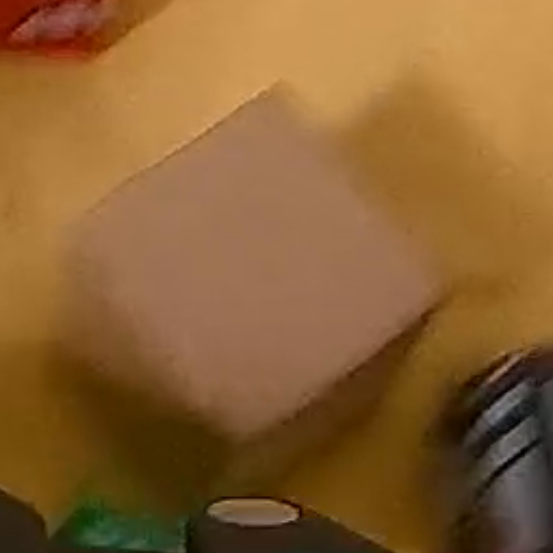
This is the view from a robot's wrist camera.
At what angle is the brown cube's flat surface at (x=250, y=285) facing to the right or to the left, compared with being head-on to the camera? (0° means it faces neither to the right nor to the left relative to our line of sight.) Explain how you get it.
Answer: Normal (right, down, forward): (0.19, -0.43, -0.88)
Result: 11° right.
